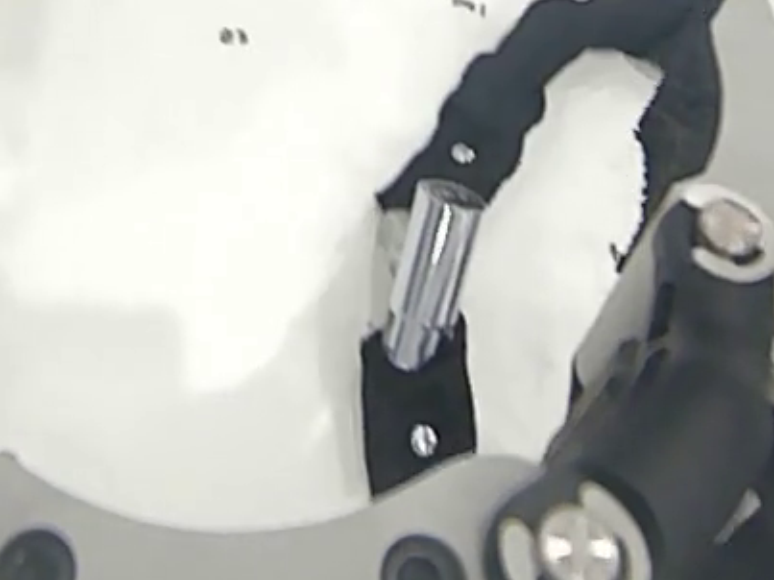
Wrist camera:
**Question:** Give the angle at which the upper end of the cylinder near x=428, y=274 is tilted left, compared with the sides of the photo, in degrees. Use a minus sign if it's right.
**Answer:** -15

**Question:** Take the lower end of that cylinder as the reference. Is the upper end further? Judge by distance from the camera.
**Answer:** No

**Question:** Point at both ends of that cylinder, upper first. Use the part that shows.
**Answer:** x=452, y=182 and x=402, y=370

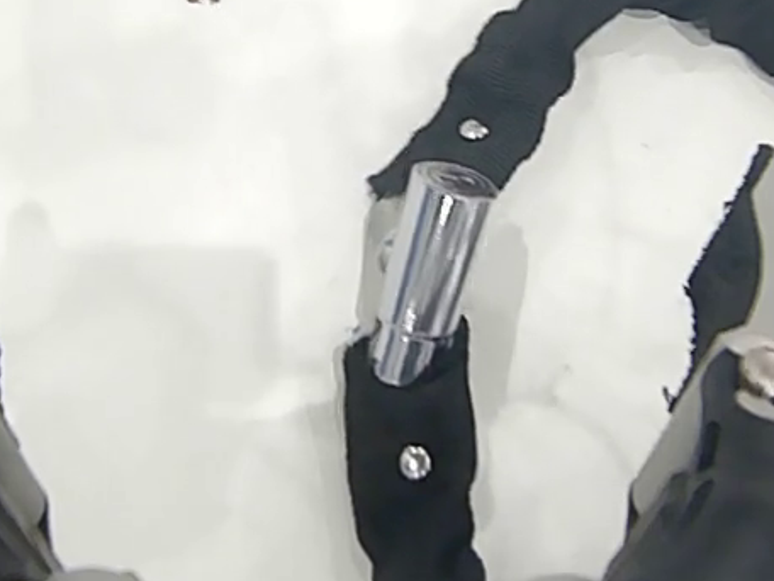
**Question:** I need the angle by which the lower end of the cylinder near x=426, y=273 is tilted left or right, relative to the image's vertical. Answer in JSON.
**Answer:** {"direction": "left", "degrees": 15}

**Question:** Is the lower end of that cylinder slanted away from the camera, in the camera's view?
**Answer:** Yes

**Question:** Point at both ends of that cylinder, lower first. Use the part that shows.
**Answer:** x=396, y=386 and x=454, y=163

